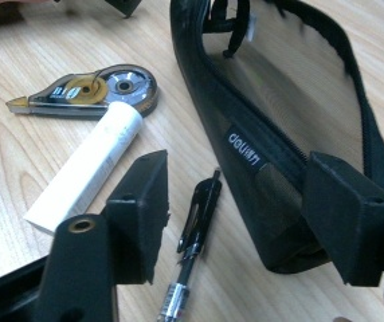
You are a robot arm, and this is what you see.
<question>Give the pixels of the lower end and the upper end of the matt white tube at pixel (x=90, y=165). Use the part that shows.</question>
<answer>(x=42, y=230) and (x=133, y=107)</answer>
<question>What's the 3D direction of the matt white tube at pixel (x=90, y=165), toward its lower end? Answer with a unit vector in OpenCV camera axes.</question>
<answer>x=-0.41, y=0.78, z=-0.47</answer>
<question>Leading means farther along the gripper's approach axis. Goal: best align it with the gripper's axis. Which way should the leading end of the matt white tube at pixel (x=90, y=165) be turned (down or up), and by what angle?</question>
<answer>Turn it 40 deg down</answer>
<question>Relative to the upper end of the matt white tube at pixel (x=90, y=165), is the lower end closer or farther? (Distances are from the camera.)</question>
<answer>Closer</answer>
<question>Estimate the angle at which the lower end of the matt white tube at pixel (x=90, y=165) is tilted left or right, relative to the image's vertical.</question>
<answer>37 deg left</answer>
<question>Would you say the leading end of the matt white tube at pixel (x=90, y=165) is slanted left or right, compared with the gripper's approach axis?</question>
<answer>Right</answer>
